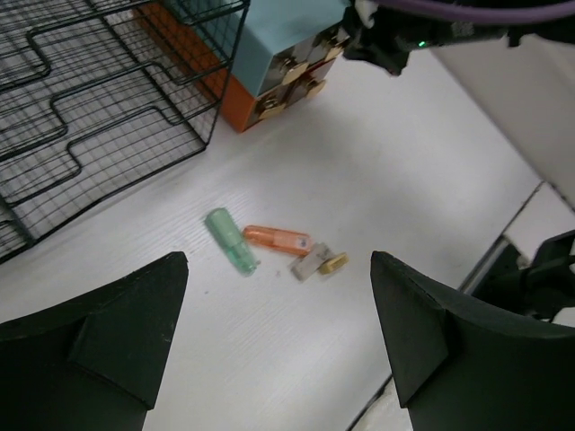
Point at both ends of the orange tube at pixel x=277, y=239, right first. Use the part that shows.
x=311, y=247 and x=243, y=231
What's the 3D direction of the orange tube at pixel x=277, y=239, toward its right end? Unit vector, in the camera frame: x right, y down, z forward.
(0.95, 0.24, 0.22)
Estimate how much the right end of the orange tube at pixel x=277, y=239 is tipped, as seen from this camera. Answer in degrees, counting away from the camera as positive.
12
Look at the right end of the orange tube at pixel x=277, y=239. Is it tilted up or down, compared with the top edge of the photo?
Down.
